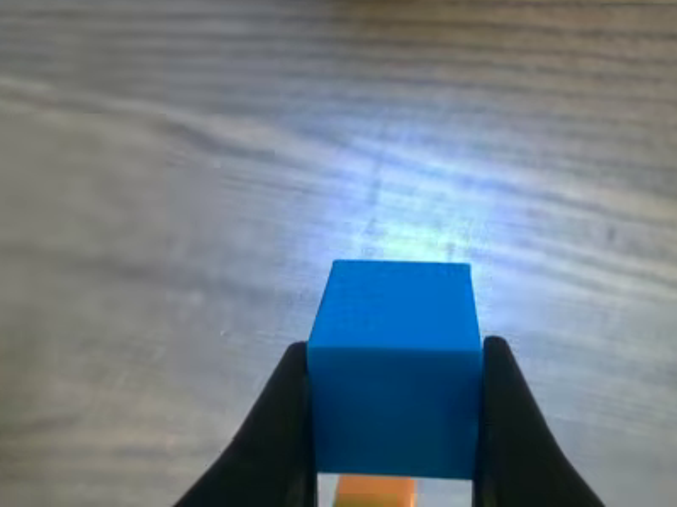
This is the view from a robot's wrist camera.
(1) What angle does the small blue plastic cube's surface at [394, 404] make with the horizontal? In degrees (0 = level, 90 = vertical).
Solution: 1°
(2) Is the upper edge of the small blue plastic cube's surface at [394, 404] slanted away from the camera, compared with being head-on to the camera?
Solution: nope
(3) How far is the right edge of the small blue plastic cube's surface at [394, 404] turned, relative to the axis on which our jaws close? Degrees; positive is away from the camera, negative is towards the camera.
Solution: -2
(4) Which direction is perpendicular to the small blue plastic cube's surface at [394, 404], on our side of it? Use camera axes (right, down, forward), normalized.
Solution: x=-0.12, y=0.35, z=-0.93
